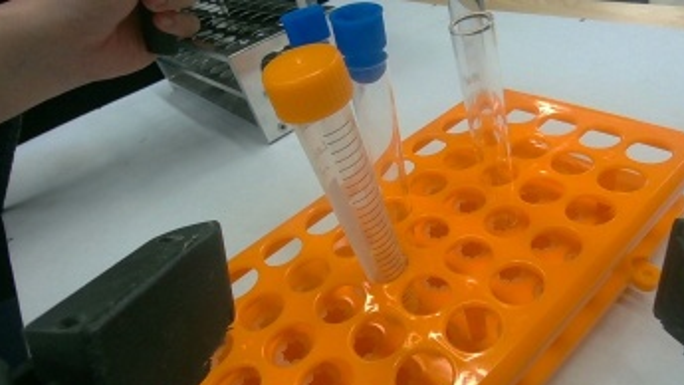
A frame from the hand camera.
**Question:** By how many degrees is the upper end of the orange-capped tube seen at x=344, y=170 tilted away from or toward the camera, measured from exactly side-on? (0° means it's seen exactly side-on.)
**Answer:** 41° toward the camera.

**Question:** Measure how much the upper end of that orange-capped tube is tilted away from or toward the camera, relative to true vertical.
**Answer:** 5° toward the camera.

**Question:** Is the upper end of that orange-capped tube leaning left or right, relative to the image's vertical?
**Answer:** Left.

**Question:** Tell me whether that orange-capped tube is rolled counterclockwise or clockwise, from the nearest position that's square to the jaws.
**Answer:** Counterclockwise.

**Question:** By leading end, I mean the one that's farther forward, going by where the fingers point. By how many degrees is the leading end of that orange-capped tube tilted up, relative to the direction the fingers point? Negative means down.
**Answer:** -58

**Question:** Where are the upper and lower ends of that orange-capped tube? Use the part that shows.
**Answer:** x=294, y=49 and x=389, y=280

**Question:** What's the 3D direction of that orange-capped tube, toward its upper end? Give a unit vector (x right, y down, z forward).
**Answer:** x=-0.30, y=-0.70, z=-0.64

